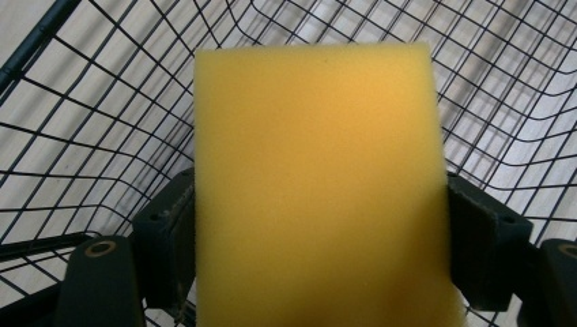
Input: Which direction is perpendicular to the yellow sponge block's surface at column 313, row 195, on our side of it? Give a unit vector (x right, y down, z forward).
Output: [0.02, -0.07, -1.00]
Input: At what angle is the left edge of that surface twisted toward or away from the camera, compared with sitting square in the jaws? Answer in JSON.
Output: {"direction": "toward", "degrees": 1}
